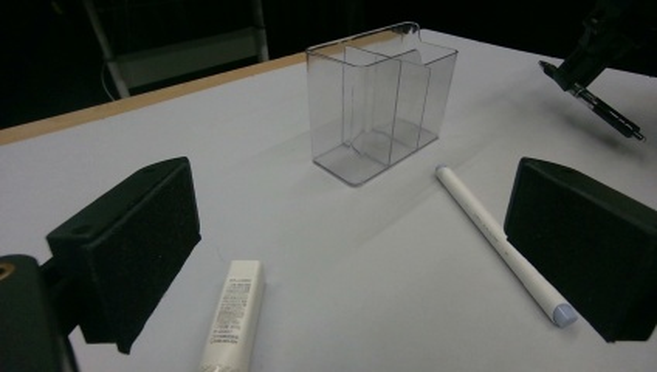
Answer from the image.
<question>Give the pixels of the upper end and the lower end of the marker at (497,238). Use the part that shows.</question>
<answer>(439,166) and (568,325)</answer>
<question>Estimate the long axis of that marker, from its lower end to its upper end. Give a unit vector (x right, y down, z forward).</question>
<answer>(-0.21, -0.61, 0.77)</answer>
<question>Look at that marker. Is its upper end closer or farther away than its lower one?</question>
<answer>Farther away.</answer>
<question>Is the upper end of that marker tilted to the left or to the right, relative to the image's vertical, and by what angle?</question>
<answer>Left by 39 deg.</answer>
